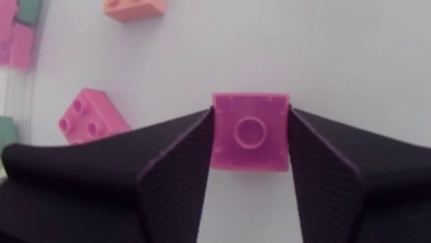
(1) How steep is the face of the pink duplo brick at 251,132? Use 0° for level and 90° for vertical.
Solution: 7°
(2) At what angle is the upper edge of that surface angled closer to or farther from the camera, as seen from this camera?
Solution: 8° closer
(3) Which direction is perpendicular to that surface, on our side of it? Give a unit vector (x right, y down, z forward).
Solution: [-0.20, 0.10, -0.97]
